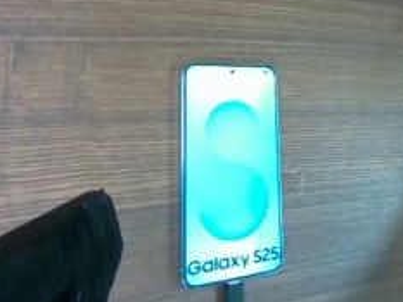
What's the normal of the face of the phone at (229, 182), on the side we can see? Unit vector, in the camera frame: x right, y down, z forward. [0.30, -0.04, -0.95]
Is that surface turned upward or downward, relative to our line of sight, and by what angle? 0°
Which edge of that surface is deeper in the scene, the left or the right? Right
